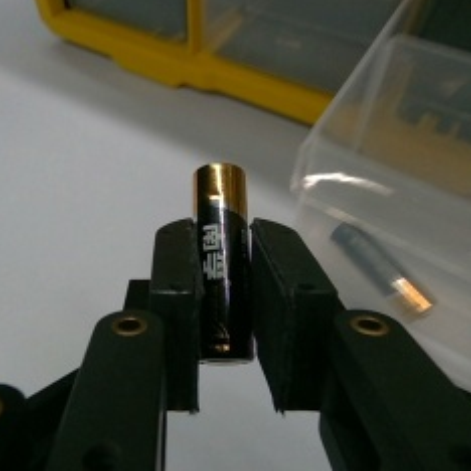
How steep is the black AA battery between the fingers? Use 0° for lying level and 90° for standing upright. 13 deg.
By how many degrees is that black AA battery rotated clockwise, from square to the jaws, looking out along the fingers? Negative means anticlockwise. -1
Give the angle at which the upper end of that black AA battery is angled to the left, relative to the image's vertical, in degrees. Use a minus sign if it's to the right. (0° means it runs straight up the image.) 3
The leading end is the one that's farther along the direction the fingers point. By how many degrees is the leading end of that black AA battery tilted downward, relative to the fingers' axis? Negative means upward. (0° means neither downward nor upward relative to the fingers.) -48
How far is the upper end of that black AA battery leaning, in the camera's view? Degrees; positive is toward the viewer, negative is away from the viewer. -20
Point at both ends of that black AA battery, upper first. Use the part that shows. (218, 163) and (228, 361)
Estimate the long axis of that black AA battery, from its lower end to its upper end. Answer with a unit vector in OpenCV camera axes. [-0.06, -0.92, 0.38]
